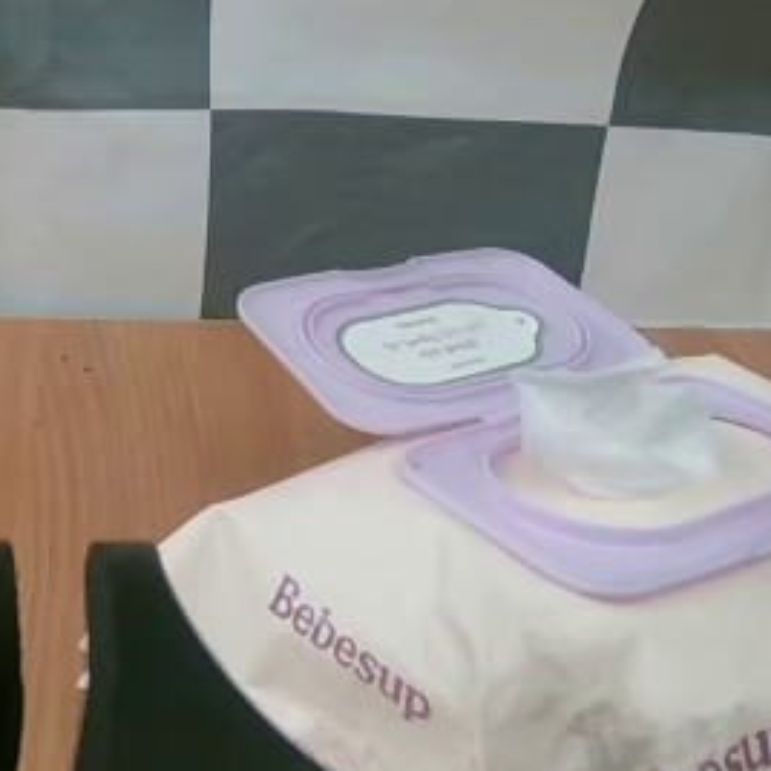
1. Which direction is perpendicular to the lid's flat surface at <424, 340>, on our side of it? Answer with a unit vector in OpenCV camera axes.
[0.16, -0.81, -0.56]
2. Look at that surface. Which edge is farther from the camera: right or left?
the right edge
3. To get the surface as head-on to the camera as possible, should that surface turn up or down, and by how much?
turn it down by 58 deg
